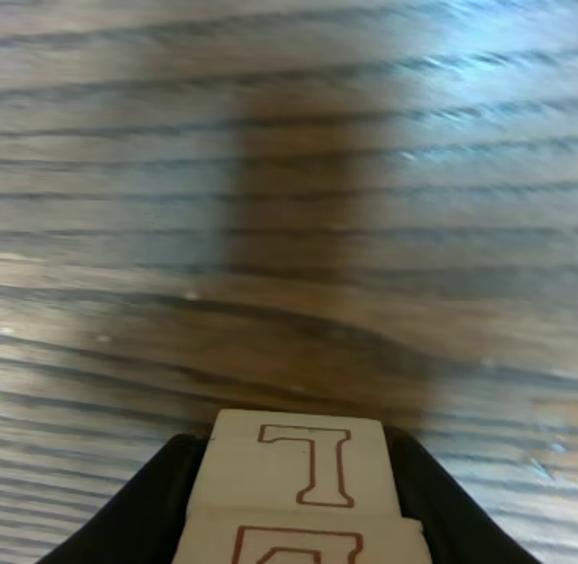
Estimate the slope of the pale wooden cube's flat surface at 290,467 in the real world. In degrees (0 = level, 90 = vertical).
86 deg.
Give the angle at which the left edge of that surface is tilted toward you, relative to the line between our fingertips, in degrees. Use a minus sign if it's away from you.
2
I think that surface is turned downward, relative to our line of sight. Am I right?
No.
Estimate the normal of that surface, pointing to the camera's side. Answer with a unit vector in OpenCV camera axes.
(0.05, -0.94, -0.34)
